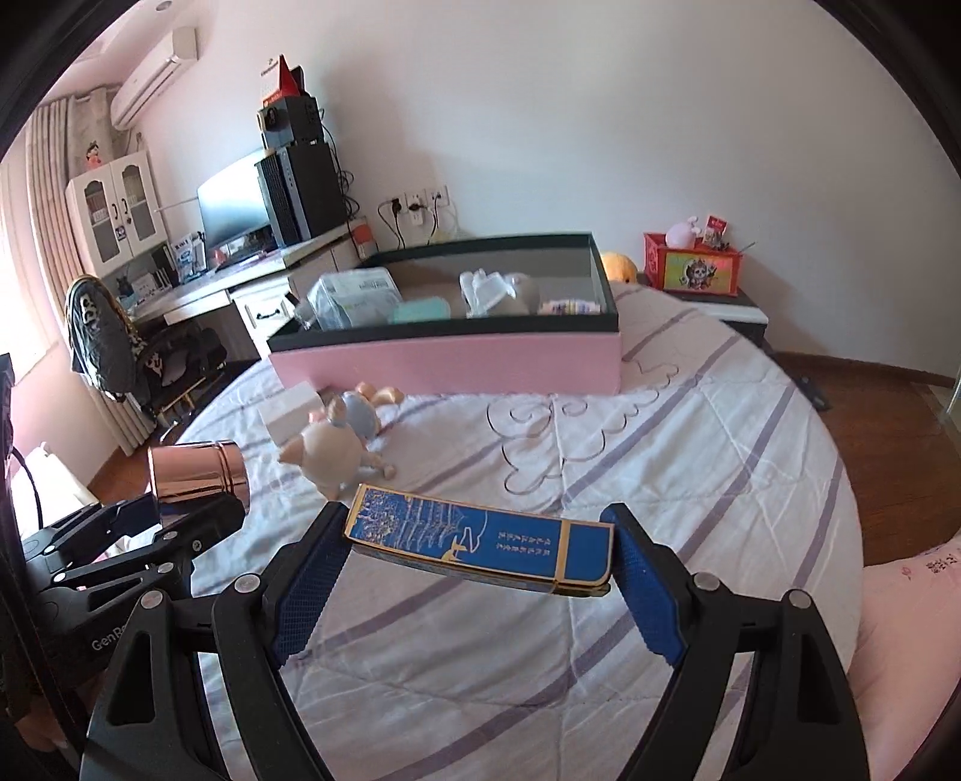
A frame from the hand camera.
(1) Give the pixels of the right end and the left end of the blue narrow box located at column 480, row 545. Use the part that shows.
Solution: column 613, row 564 and column 348, row 514
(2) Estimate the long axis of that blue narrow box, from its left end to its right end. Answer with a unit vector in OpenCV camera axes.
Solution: x=0.98, y=0.12, z=-0.18
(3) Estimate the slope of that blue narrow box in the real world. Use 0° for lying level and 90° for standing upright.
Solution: 8 deg
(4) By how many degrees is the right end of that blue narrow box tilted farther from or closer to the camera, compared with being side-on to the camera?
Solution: 8 deg closer
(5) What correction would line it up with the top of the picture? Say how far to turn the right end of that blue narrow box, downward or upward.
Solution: turn it 11 deg up
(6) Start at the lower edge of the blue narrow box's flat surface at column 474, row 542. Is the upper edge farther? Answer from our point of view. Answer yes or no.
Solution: yes
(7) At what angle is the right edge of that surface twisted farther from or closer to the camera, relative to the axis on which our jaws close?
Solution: 4 deg closer
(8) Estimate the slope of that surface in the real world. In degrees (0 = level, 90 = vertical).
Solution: 13 deg
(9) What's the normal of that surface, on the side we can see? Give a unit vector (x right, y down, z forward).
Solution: x=-0.05, y=-0.68, z=-0.73
